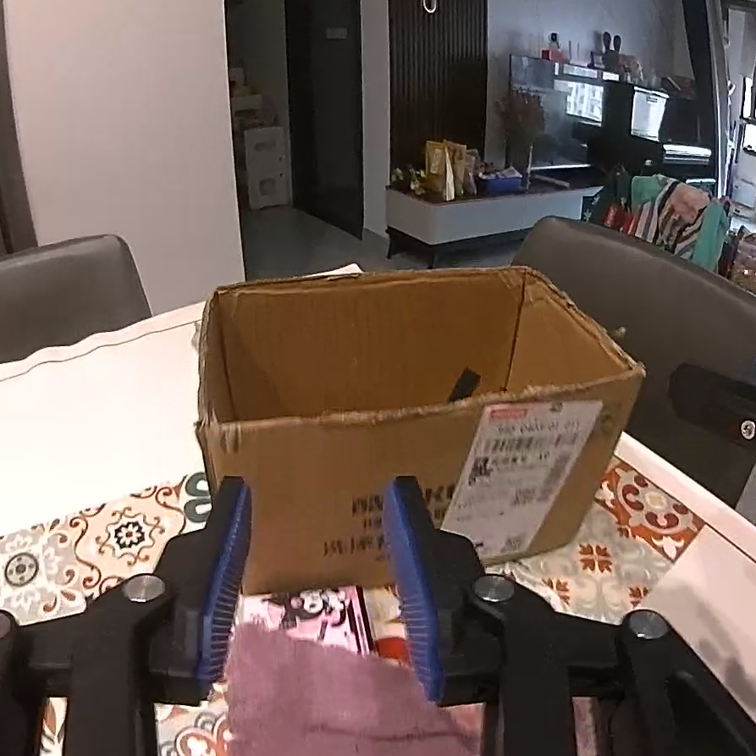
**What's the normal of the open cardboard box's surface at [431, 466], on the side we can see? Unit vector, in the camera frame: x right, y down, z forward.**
[0.23, 0.57, -0.79]

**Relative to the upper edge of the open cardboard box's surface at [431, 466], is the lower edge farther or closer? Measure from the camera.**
farther

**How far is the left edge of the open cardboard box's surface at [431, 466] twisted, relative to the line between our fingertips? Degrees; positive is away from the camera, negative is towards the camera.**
-8

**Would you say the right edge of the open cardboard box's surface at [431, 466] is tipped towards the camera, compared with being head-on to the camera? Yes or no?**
no

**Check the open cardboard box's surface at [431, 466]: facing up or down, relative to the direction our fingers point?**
down

